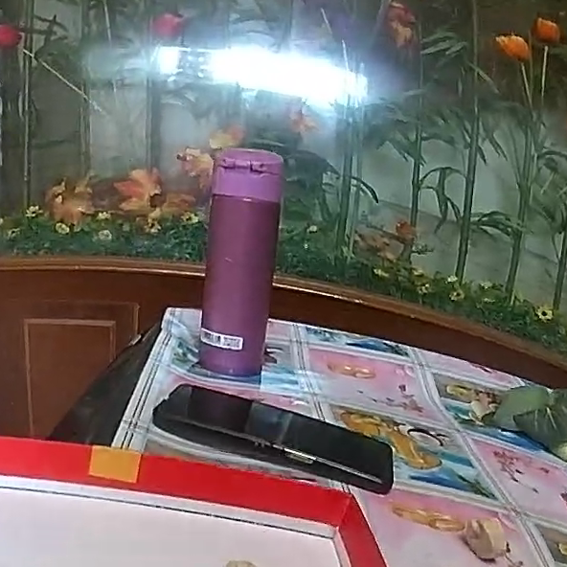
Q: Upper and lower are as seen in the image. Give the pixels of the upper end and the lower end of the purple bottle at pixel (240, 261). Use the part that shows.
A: (250, 149) and (227, 375)
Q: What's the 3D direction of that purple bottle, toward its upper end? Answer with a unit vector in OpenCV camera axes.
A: [0.16, -0.98, -0.13]
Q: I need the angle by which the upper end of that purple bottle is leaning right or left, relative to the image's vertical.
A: right by 6°
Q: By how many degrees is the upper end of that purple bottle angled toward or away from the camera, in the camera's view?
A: toward by 6°
